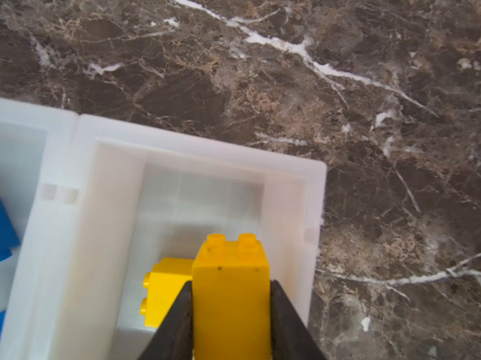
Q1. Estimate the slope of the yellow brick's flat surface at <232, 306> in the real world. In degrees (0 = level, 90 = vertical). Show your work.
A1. Normal (right, down, forward): x=0.02, y=-0.02, z=-1.00
Up: x=0.14, y=-0.04, z=-0.99
Result: 8 degrees

